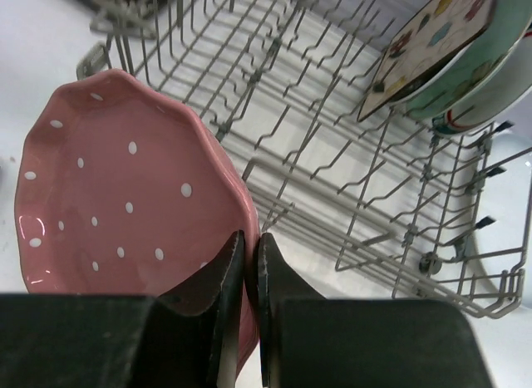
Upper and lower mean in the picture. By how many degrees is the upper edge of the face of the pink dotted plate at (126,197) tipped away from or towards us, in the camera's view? 5° towards
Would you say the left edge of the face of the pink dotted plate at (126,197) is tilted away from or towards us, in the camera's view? away
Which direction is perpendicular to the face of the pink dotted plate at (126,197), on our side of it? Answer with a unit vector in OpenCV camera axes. (-0.43, 0.05, -0.90)
